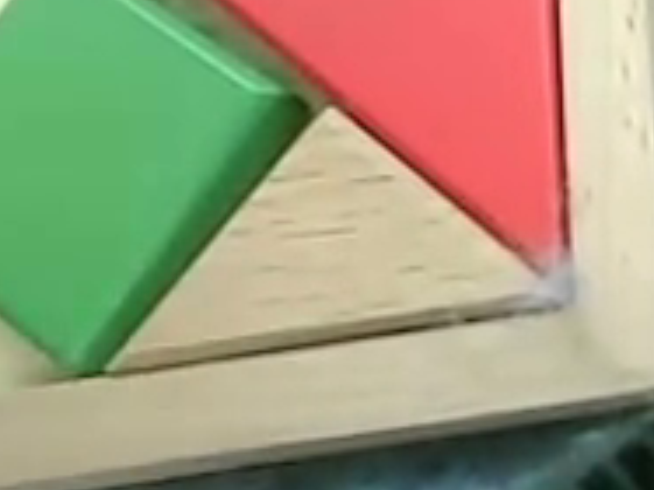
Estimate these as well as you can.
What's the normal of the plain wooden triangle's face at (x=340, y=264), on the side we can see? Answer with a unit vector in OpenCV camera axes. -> x=-0.49, y=-0.21, z=-0.85
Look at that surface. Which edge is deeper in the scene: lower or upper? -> Upper.
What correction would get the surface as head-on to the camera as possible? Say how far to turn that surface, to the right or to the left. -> Turn it right by 29 deg.
